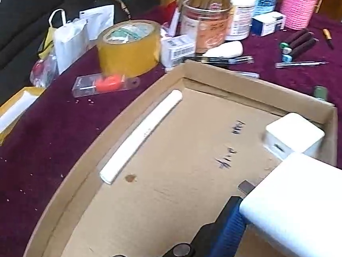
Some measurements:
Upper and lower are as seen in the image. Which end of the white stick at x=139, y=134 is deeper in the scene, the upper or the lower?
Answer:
Upper.
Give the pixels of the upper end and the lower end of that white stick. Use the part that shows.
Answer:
x=180, y=91 and x=103, y=181
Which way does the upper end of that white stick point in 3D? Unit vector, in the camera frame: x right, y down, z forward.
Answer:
[0.53, -0.61, 0.59]
